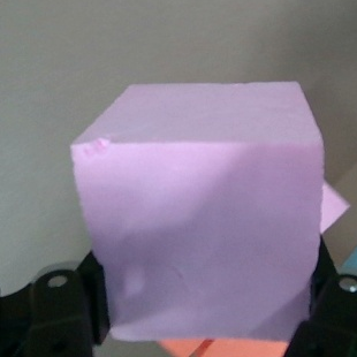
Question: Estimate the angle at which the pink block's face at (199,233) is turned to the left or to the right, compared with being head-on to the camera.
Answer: 9° left

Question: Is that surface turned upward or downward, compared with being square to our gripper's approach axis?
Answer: down

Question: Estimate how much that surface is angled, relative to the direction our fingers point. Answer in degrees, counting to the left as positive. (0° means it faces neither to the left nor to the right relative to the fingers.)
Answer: 2

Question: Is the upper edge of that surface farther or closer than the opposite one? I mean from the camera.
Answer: closer

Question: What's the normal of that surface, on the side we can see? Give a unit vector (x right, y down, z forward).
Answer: (-0.17, 0.49, -0.86)

